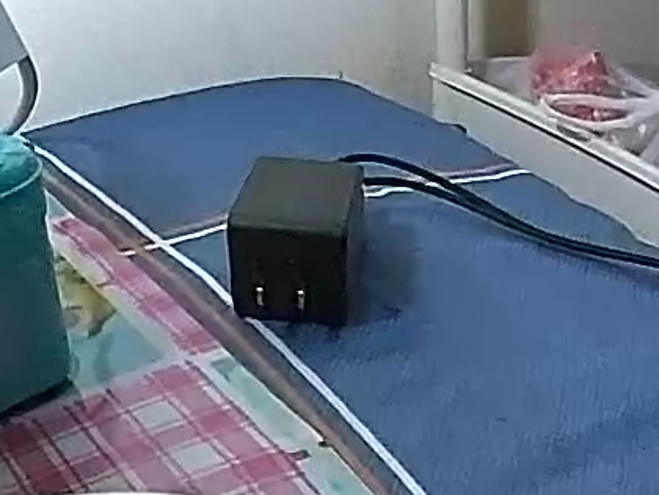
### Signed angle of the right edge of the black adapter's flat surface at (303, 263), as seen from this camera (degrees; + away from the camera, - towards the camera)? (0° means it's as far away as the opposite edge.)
-6

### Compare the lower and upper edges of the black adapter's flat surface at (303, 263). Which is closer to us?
upper

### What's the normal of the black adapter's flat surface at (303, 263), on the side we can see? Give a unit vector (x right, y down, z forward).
x=-0.08, y=0.40, z=-0.91

